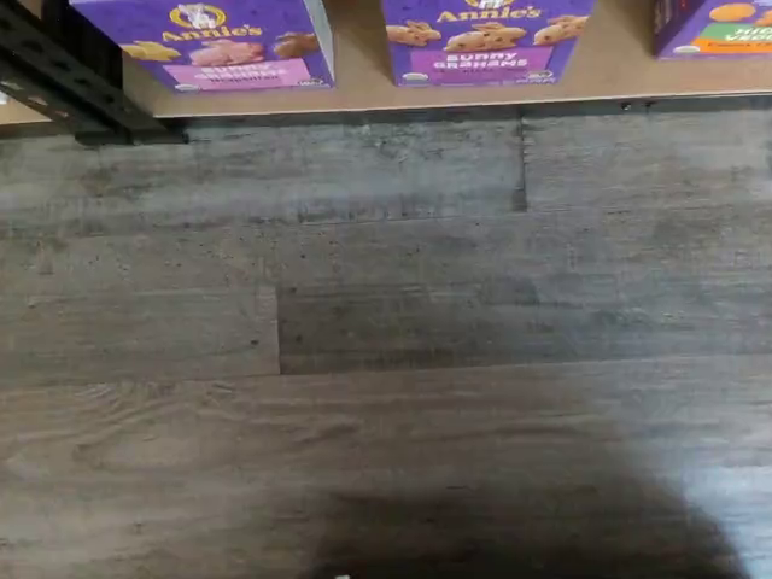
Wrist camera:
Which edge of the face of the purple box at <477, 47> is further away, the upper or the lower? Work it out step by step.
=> Normal (right, down, forward): [0.01, 1.00, -0.06]
Result: lower
